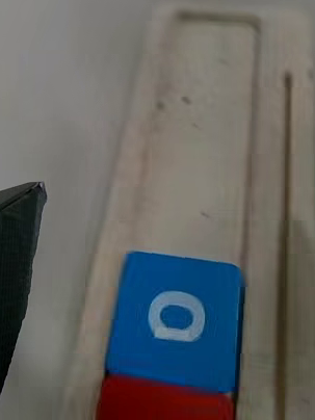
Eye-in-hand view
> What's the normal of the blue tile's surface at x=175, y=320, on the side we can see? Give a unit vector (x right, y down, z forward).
(-0.07, -0.43, -0.90)
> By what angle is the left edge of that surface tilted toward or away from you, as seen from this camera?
Away from me by 2°.
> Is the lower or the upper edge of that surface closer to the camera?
The lower edge.
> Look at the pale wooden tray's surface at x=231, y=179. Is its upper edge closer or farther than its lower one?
Farther.
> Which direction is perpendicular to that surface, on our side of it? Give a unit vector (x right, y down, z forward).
(-0.08, -0.37, -0.93)
